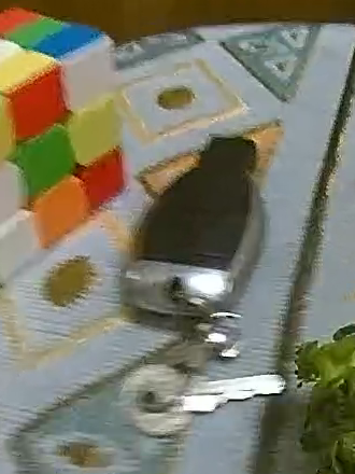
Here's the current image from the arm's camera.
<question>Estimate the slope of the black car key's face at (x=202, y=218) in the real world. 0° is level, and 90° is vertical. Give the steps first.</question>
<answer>Normal (right, down, forward): x=-0.06, y=-0.76, z=-0.65
Up: x=-0.08, y=-0.75, z=-0.66
Result: 2 degrees</answer>
